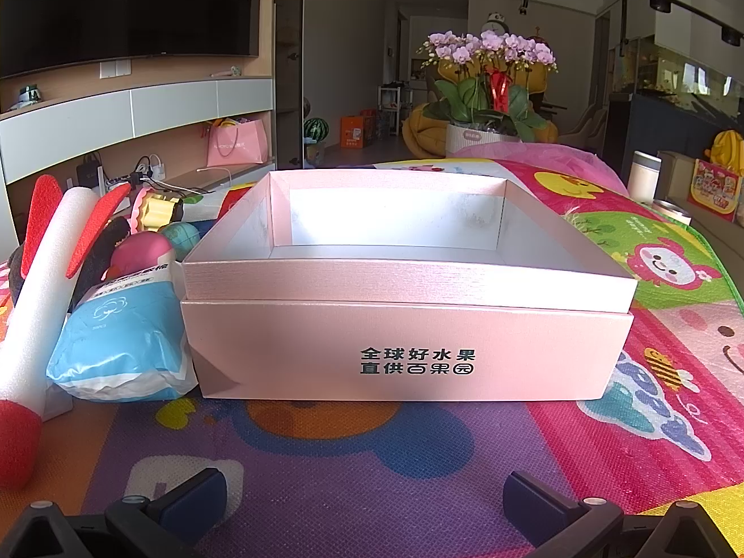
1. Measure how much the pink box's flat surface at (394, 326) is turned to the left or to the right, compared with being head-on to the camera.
6 deg right
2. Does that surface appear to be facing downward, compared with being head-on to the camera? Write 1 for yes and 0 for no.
1
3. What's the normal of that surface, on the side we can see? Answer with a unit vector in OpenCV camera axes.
[0.05, 0.38, -0.92]
